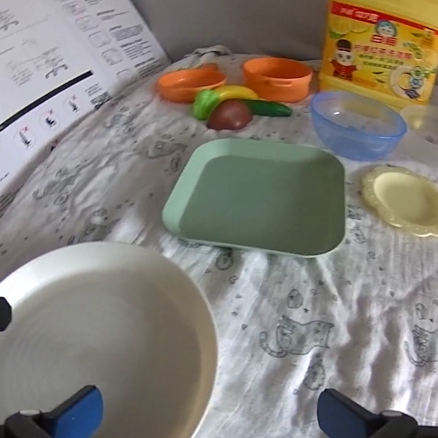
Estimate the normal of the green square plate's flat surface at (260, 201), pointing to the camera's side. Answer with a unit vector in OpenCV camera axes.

x=-0.09, y=-0.71, z=-0.70

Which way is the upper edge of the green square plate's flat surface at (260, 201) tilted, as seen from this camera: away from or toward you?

away

